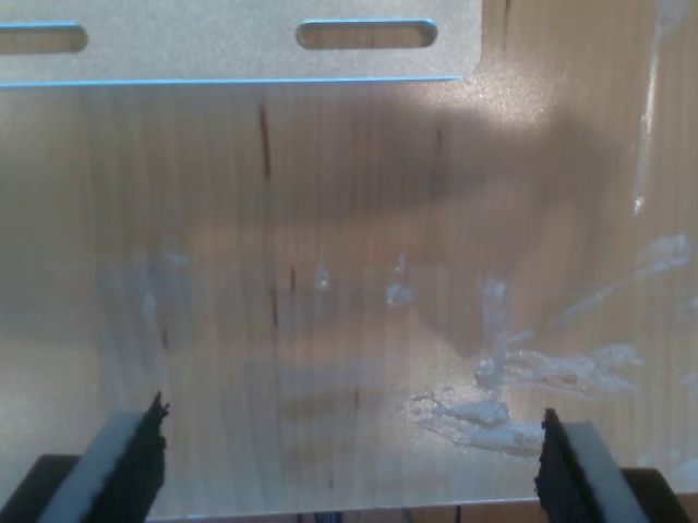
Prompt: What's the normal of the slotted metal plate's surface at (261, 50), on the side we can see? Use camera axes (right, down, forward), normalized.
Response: [0.08, 0.21, -0.97]

